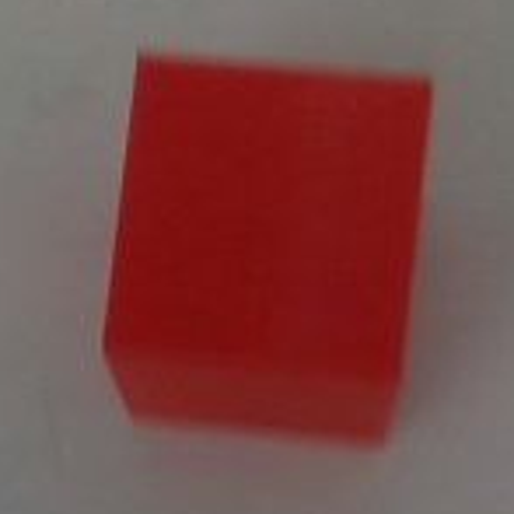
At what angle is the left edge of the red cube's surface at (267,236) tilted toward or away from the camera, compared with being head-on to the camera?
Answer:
1° toward the camera
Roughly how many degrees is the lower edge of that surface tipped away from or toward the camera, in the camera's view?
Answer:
6° toward the camera
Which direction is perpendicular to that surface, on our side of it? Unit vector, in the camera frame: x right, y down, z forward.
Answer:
[0.01, -0.10, -0.99]
